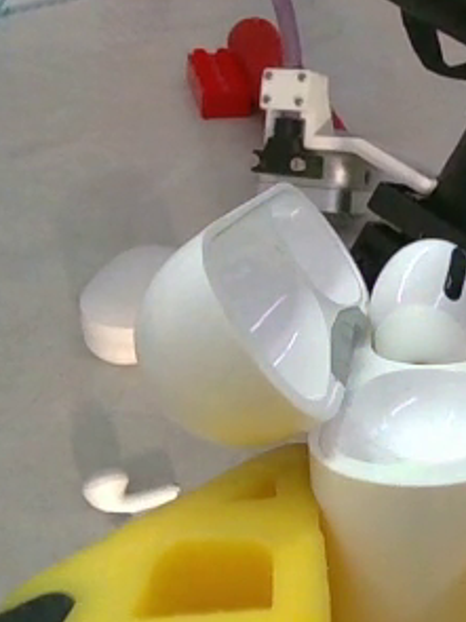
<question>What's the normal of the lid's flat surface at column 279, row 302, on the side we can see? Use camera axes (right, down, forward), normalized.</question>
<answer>x=0.76, y=-0.52, z=-0.40</answer>
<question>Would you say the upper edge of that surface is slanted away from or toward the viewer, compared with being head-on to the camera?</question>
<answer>Away</answer>
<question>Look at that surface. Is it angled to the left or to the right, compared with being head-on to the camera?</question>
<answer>Right</answer>
